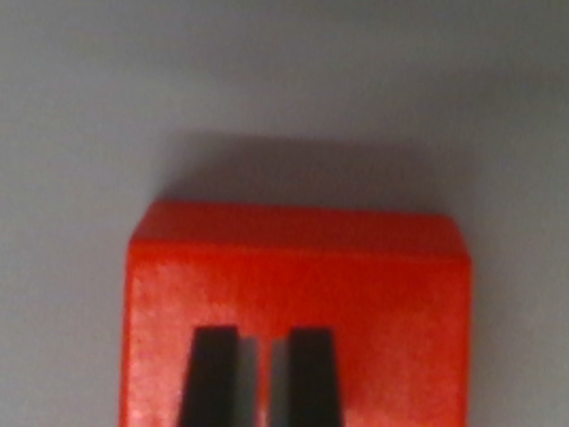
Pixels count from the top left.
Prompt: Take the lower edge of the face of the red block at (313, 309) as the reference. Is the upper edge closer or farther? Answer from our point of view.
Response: Closer

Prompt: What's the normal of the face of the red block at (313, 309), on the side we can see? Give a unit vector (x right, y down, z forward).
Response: x=-0.01, y=0.21, z=-0.98

